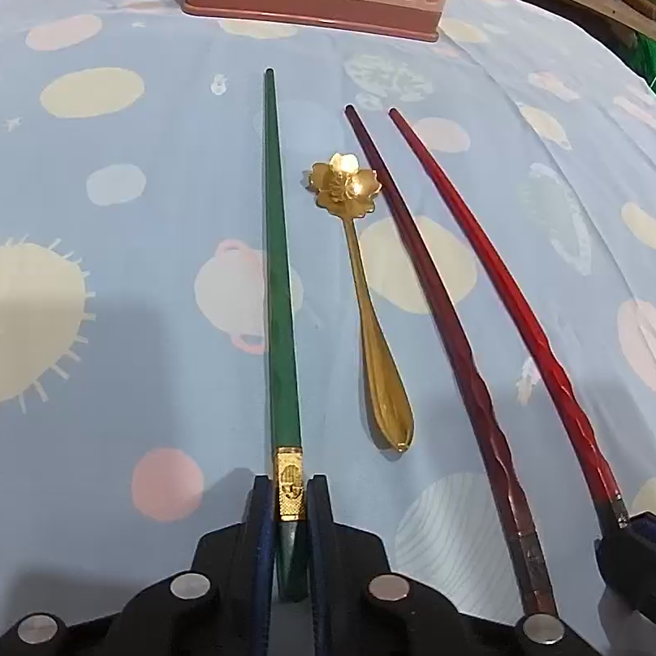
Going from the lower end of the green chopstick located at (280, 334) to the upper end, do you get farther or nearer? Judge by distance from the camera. Farther
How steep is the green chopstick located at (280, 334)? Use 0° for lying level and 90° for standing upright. 1 deg
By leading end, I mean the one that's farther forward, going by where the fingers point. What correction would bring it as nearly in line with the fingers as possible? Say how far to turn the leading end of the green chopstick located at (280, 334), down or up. Turn it down by 45 deg
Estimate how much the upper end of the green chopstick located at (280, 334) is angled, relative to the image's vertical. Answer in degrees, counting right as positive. -3
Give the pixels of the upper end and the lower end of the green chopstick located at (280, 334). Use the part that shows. (268, 68) and (294, 600)
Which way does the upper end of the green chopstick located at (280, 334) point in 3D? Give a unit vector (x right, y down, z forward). x=-0.09, y=-0.83, z=0.55
